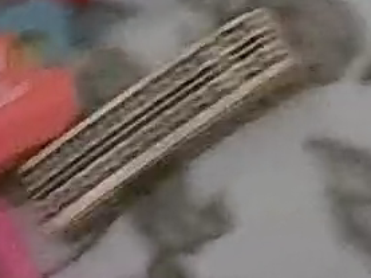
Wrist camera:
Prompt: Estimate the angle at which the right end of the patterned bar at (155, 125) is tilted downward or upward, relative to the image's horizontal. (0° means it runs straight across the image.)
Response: 36 deg up

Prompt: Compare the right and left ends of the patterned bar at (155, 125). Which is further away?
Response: Left

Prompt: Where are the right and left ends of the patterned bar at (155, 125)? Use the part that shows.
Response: (289, 34) and (28, 220)

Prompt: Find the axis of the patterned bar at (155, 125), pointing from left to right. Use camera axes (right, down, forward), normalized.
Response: x=0.82, y=-0.54, z=-0.18

